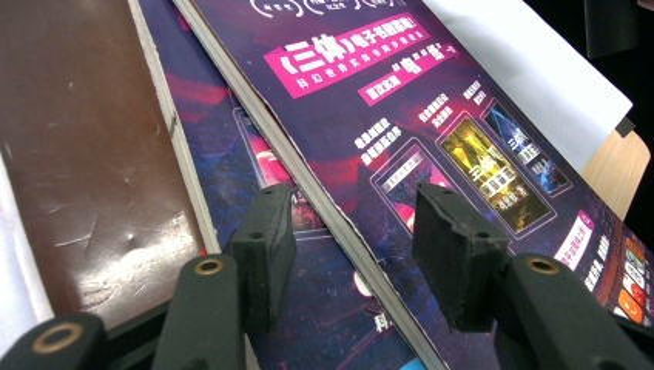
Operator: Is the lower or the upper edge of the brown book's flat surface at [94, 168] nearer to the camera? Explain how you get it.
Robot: Normal (right, down, forward): x=0.39, y=-0.49, z=-0.78
Result: The lower edge.
